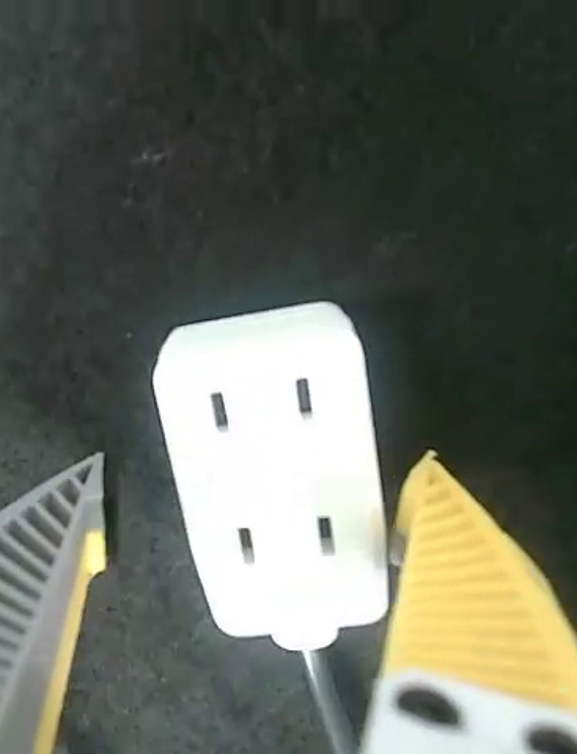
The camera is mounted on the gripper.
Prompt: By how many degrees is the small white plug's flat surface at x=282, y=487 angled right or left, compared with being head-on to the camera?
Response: 4° right

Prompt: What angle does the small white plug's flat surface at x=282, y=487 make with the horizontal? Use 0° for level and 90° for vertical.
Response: 4°

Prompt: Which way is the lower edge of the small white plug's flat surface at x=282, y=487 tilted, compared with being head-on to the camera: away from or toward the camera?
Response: Away from the camera

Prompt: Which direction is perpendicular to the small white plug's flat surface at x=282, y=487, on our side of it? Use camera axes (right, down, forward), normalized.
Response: [0.07, 0.35, -0.94]

